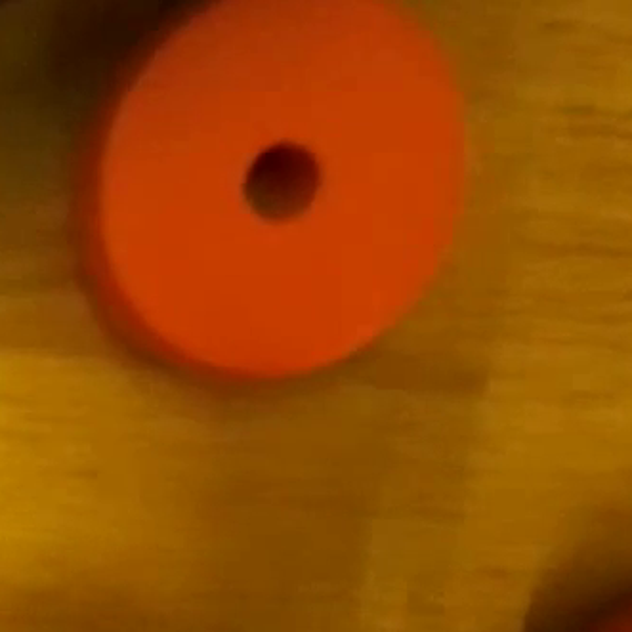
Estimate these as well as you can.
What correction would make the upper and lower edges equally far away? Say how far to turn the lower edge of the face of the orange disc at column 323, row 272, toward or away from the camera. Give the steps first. Normal (right, down, forward): x=0.38, y=0.07, z=-0.92
Result: Turn it toward the camera by 3 deg.
